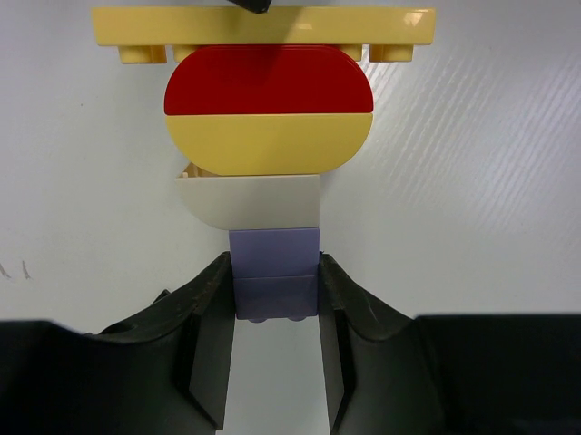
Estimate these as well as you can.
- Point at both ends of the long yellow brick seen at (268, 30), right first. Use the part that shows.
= (434, 31) and (93, 31)
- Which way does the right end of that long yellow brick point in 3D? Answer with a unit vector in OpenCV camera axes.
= x=1.00, y=-0.02, z=0.04
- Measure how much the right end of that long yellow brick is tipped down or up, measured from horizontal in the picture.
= 0°
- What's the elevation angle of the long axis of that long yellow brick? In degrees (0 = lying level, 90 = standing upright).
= 8°
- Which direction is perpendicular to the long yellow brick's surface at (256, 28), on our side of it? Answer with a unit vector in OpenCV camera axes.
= x=0.05, y=0.45, z=-0.89
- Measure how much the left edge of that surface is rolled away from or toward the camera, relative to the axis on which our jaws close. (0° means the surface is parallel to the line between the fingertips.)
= 3° toward
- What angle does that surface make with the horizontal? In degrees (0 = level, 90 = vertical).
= 20°
